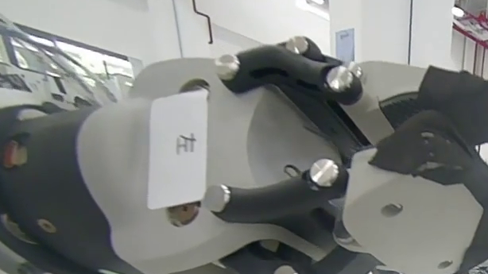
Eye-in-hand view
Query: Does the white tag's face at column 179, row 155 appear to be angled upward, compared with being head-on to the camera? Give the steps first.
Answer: Normal (right, down, forward): (-0.68, -0.50, -0.54)
Result: yep
